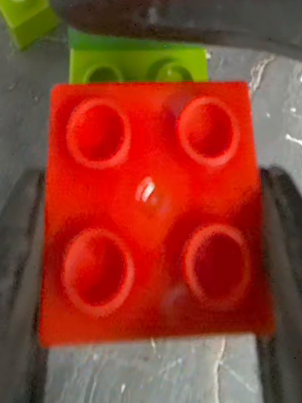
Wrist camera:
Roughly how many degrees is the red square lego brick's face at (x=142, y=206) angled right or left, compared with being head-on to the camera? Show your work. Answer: Normal (right, down, forward): (0.06, -0.01, -1.00)
Result: Right by 3°
